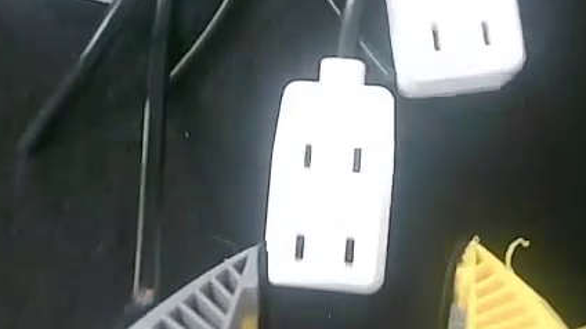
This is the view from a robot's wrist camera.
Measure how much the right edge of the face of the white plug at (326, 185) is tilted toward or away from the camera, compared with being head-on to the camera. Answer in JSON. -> {"direction": "toward", "degrees": 2}
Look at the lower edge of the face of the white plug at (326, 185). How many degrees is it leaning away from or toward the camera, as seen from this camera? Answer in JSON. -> {"direction": "toward", "degrees": 2}
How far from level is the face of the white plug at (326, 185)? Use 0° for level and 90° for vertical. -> 1 degree
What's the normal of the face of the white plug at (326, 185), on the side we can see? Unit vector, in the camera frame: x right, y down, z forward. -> x=-0.09, y=-0.07, z=-0.99
